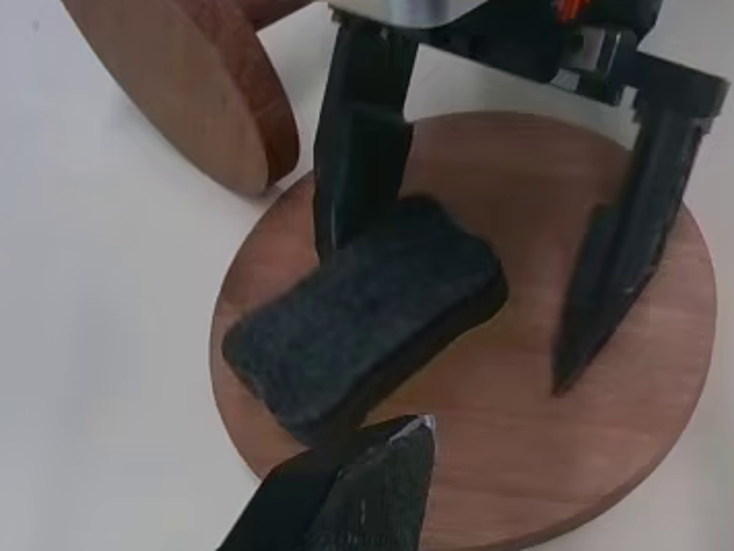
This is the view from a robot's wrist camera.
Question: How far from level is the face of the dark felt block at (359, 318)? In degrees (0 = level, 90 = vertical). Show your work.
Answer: Normal (right, down, forward): [-0.24, -0.56, -0.79]
Up: [-0.29, -0.54, -0.79]
Result: 3°.

